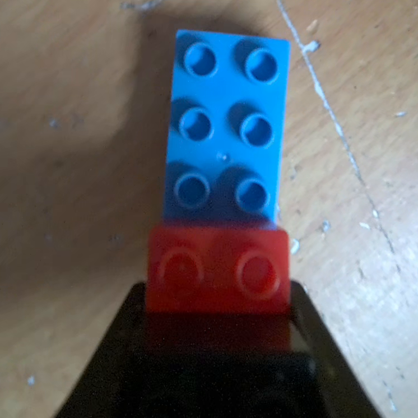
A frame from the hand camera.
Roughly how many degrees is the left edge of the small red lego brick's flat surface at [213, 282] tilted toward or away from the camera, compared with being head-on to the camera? 2° toward
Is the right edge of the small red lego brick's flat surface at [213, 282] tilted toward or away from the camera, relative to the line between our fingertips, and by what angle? 1° away
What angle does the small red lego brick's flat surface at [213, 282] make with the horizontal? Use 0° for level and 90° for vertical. 7°
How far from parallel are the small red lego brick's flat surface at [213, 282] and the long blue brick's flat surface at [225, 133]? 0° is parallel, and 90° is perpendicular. 2°
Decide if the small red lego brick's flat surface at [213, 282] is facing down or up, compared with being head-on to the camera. down
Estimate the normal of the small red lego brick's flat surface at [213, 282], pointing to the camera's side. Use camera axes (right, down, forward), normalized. x=0.02, y=0.20, z=-0.98
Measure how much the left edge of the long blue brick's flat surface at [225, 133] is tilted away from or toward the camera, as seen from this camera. 2° toward
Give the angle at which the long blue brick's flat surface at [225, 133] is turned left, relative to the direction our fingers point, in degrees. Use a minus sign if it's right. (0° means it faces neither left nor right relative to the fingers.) 1
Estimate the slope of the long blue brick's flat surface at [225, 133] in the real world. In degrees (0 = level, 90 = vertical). 6°
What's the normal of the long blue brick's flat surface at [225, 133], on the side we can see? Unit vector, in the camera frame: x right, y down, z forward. x=-0.01, y=0.23, z=-0.97
